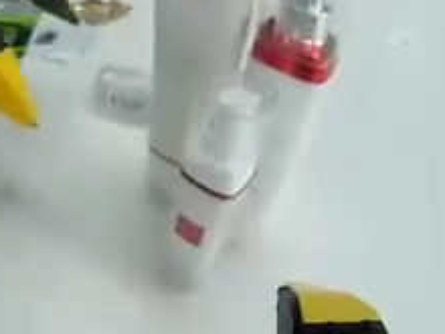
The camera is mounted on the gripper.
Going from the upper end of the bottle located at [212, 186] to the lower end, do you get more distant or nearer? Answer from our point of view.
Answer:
more distant
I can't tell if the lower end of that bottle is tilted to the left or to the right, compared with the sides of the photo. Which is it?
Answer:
left
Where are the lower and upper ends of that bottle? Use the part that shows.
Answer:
[179, 287] and [238, 83]
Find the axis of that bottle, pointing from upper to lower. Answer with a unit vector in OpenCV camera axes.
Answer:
[-0.21, 0.77, 0.61]
